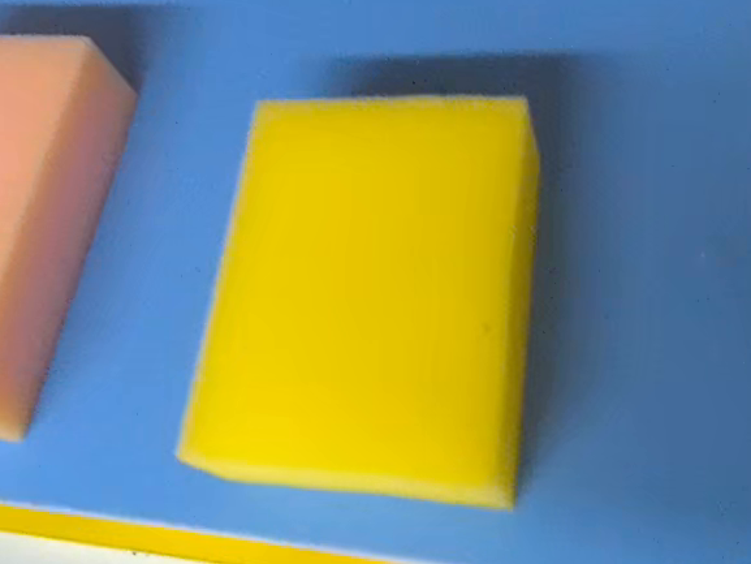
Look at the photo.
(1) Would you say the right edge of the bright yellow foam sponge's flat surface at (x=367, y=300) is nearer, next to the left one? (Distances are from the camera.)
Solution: Yes
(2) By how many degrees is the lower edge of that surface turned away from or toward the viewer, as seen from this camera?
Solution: Toward the viewer by 20°
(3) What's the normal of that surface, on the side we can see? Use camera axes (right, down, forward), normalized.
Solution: x=-0.27, y=-0.34, z=-0.90
